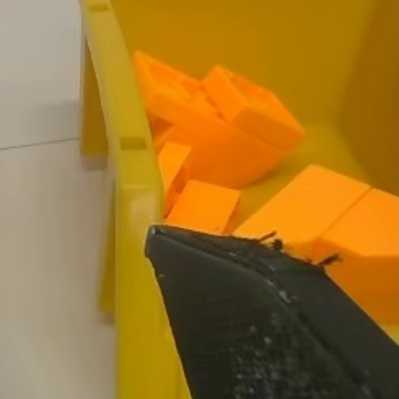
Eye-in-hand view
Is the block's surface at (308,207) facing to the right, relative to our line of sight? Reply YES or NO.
YES
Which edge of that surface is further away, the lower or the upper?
The upper edge.
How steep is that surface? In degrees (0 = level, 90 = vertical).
4 deg.
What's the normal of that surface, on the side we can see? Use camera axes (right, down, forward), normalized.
(0.07, -0.73, -0.68)
